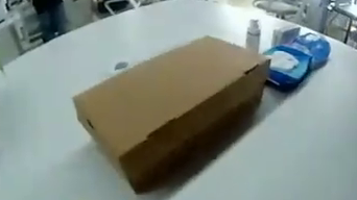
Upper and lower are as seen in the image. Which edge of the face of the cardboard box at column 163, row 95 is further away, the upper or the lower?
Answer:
The upper edge
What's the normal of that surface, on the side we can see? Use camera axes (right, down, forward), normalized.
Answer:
[-0.09, -0.77, -0.63]
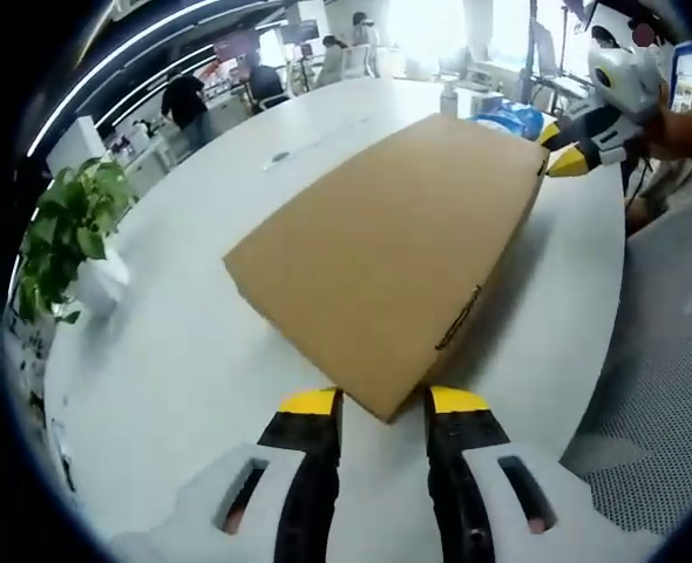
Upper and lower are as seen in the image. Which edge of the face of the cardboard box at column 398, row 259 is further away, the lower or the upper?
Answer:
The upper edge
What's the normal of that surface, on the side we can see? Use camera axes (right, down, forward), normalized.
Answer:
[-0.19, -0.52, -0.83]
